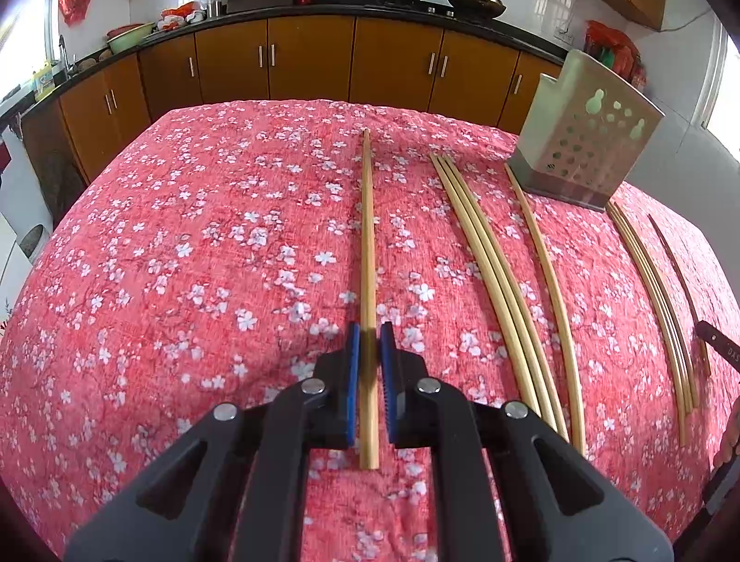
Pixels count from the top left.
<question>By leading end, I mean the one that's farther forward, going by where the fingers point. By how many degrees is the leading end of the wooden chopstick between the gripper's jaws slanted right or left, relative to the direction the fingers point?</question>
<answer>0 degrees</answer>
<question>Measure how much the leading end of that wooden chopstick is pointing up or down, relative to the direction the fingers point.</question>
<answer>36 degrees up</answer>
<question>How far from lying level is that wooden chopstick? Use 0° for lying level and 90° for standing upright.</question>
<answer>0 degrees</answer>
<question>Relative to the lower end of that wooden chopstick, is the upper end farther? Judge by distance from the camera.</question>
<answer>yes</answer>
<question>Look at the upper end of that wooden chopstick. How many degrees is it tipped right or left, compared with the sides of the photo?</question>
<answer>0 degrees</answer>
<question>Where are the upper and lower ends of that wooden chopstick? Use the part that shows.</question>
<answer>366,129 and 369,469</answer>
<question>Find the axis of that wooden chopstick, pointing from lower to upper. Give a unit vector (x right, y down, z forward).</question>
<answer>x=-0.01, y=-0.82, z=0.57</answer>
